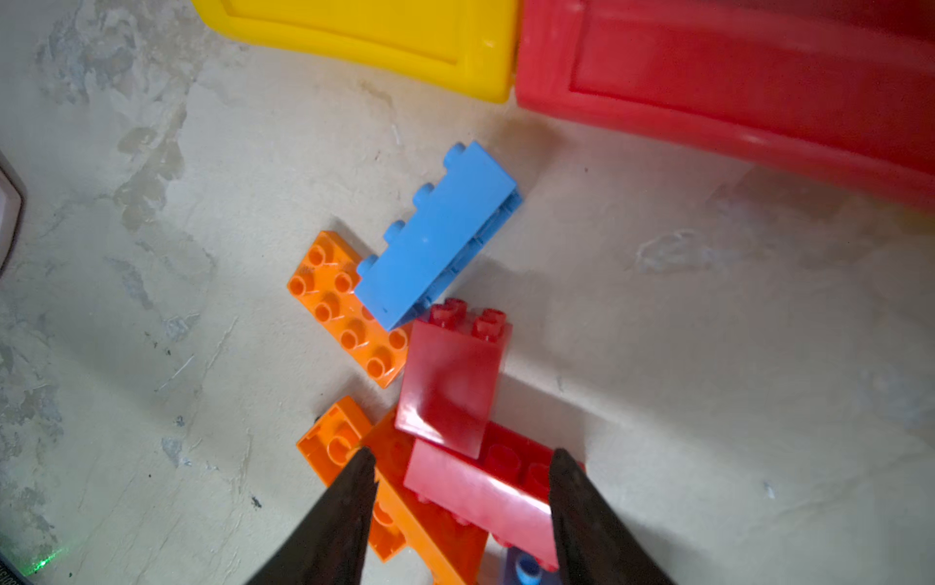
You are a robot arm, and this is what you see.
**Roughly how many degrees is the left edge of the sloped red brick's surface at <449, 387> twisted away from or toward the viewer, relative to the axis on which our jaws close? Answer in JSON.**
{"direction": "away", "degrees": 17}

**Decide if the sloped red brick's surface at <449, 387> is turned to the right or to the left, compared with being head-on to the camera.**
Left

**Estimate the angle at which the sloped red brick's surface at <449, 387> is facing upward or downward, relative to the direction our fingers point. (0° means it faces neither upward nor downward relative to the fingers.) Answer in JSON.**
{"direction": "up", "degrees": 20}

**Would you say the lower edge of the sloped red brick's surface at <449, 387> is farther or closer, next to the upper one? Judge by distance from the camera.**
Farther

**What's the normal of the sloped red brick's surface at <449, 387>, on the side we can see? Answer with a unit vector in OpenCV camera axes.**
x=-0.27, y=0.13, z=-0.96

